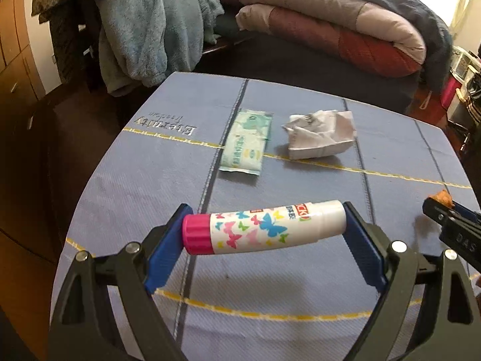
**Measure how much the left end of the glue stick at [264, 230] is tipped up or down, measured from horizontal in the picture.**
down by 7°

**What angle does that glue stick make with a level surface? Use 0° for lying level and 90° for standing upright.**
6°

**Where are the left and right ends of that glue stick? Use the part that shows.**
[182, 236] and [345, 215]

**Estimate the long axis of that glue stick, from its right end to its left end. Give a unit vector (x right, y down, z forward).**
(-0.99, 0.10, 0.03)

